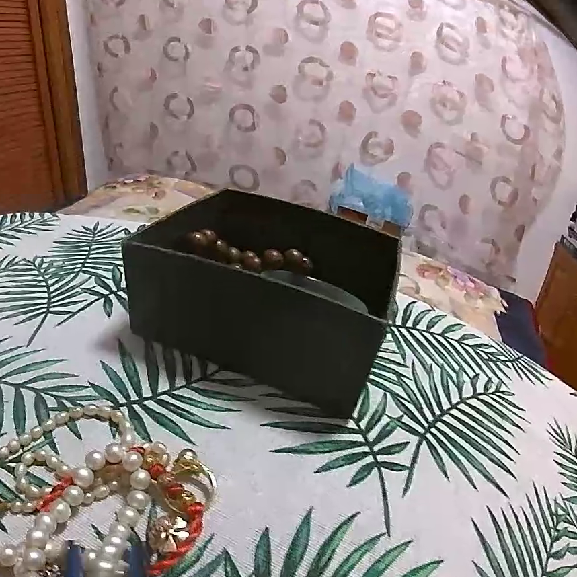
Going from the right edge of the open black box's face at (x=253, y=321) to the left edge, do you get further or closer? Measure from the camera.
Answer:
Further
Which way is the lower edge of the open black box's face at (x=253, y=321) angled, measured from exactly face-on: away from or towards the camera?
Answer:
Away
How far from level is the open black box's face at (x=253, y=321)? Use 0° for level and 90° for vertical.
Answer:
89 degrees
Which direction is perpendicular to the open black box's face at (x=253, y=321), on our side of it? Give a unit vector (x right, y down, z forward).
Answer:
[-0.30, 0.40, -0.86]
